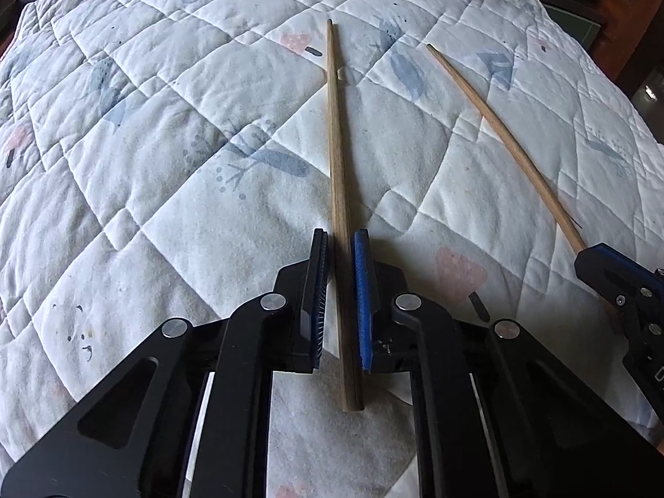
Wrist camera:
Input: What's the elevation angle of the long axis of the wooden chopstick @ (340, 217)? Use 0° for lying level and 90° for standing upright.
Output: 1°
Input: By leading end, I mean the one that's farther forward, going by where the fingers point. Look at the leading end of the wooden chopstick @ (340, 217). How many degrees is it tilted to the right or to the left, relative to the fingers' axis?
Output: left by 4°
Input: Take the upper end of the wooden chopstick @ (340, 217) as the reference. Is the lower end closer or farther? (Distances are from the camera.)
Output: closer
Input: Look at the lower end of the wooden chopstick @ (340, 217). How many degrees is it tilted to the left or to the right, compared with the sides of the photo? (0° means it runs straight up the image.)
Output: right by 4°
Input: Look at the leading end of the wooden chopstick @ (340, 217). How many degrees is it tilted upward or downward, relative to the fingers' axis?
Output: up by 37°
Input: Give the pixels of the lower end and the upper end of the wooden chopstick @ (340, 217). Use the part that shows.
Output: (353, 411) and (329, 19)
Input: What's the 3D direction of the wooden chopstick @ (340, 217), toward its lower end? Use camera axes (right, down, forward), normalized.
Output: [0.04, 0.93, -0.37]
